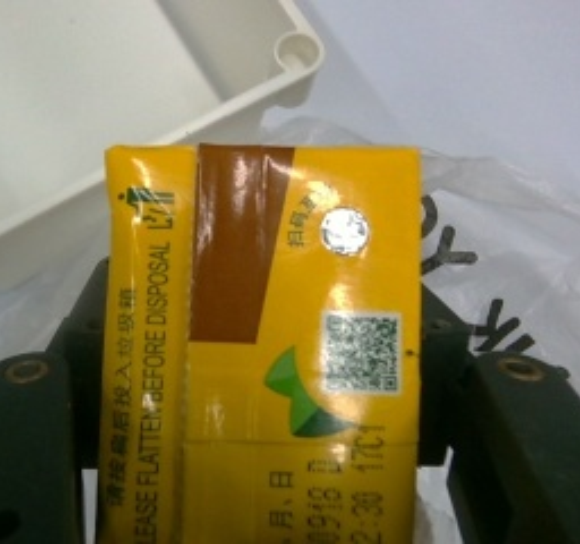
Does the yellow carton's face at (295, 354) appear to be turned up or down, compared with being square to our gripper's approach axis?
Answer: Up.
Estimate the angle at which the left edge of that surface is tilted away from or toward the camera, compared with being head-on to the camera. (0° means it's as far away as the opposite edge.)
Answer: 7° toward.
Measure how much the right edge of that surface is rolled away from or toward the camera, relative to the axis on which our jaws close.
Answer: 2° toward.
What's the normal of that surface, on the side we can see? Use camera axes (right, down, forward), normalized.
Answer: (0.12, -0.10, -0.99)
